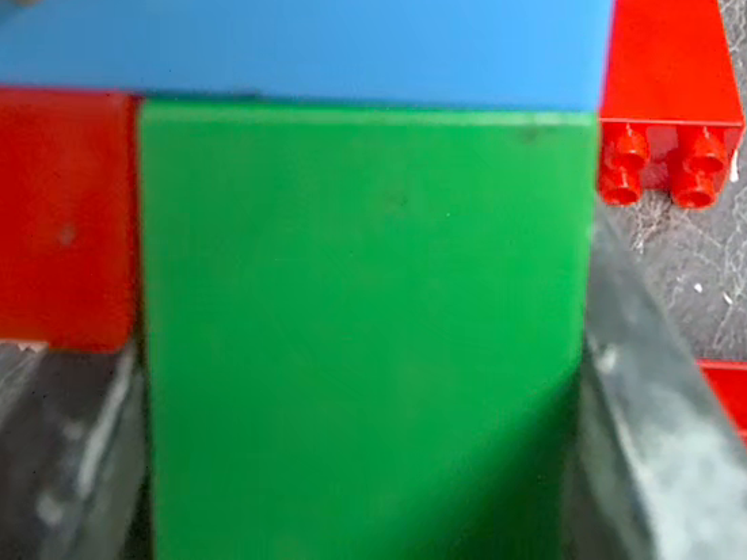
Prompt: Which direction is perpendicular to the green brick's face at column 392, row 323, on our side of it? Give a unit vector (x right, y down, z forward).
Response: (0.05, 0.64, -0.76)

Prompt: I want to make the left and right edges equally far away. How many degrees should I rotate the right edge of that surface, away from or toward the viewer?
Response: Turn it toward the viewer by 5°.

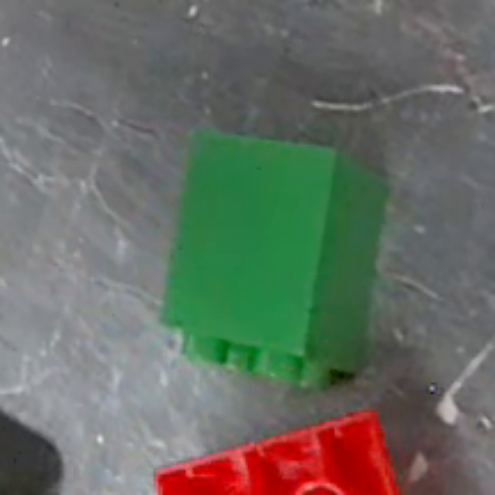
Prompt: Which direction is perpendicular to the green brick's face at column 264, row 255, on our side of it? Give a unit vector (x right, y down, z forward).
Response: (-0.37, -0.15, -0.92)

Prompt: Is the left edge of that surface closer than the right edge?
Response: No.

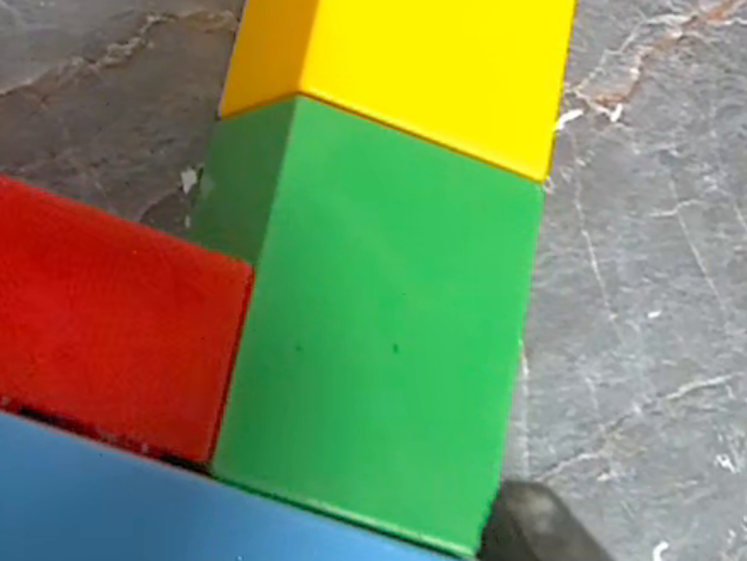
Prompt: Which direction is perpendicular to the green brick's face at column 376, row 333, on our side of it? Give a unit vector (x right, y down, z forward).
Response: (0.42, 0.02, -0.91)

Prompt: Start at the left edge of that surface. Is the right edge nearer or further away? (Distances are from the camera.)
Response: Further away.

